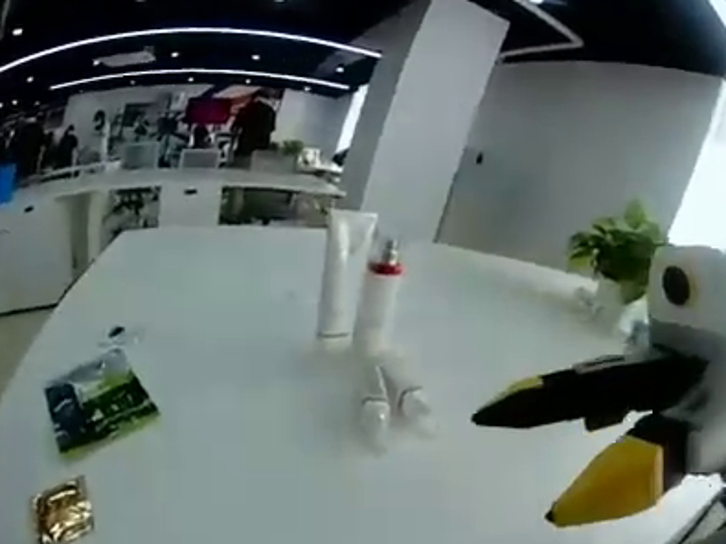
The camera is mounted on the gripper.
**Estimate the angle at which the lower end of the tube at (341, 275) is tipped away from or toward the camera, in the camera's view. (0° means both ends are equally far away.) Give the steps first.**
Ends: lower (332, 341); upper (352, 211)
Axis, upper to lower (right, down, forward): x=-0.15, y=0.96, z=0.24
Result: Away from the camera by 16°

